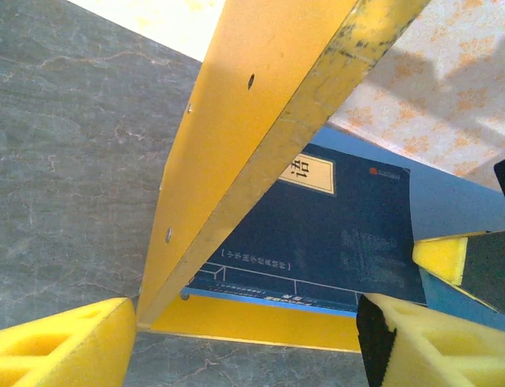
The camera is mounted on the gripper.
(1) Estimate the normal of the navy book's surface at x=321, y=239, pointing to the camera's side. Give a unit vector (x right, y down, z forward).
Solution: x=0.42, y=-0.46, z=-0.78
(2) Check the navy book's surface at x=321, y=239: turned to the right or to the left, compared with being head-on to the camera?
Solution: to the right
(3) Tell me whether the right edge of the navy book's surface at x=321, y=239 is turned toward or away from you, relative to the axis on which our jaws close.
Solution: away from me
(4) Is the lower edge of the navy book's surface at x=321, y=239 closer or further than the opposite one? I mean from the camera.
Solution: closer
